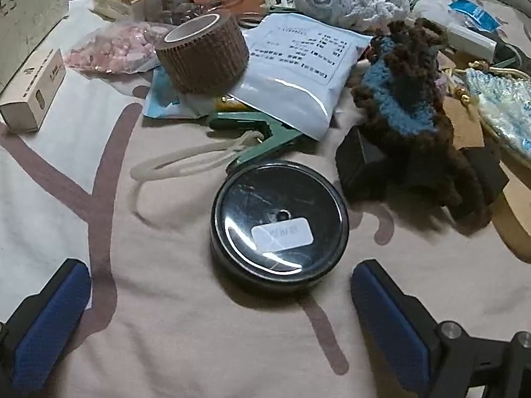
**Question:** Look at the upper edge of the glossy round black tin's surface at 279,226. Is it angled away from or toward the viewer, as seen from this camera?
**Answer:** Away from the viewer.

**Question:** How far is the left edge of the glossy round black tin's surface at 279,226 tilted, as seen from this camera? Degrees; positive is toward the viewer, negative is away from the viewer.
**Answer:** 11

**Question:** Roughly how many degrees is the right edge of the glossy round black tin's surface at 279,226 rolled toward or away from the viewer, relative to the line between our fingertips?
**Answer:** 0 degrees.

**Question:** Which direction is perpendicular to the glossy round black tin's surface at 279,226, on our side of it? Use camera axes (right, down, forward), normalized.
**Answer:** [0.14, -0.52, -0.84]

